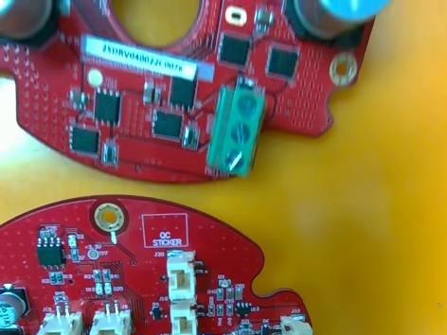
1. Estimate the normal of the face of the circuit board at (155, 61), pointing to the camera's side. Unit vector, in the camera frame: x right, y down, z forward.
x=0.08, y=0.09, z=-0.99
